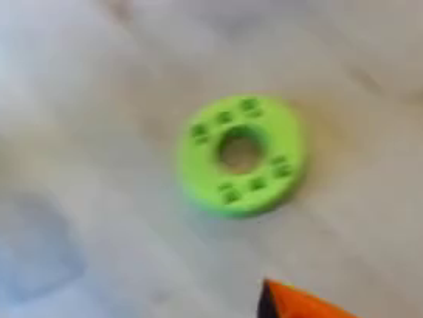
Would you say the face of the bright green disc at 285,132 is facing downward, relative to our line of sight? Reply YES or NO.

NO

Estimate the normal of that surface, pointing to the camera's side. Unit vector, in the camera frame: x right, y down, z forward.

[-0.11, -0.38, -0.92]

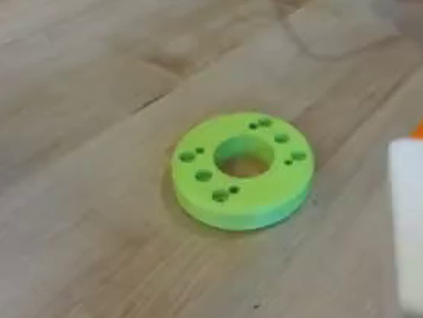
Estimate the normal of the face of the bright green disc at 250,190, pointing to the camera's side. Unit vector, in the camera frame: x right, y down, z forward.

[-0.03, -0.69, -0.72]

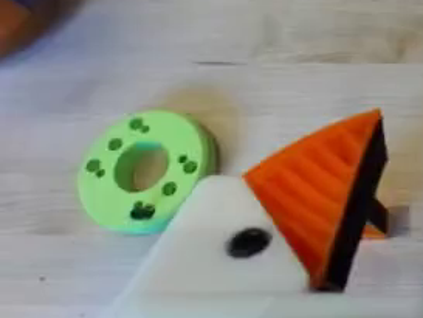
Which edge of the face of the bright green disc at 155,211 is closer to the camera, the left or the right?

the right edge

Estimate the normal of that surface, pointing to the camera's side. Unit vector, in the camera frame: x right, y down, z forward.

[-0.43, -0.31, -0.85]

